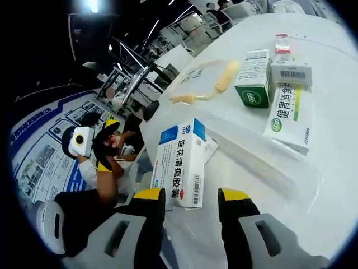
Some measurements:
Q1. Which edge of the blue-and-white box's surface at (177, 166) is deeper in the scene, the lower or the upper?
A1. the upper edge

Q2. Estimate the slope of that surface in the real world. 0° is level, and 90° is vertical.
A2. 1°

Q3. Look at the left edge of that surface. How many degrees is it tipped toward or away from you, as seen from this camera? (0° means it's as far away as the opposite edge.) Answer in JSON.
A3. {"direction": "away", "degrees": 47}

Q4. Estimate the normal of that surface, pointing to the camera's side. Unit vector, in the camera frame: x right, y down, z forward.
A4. [-0.69, -0.44, -0.57]

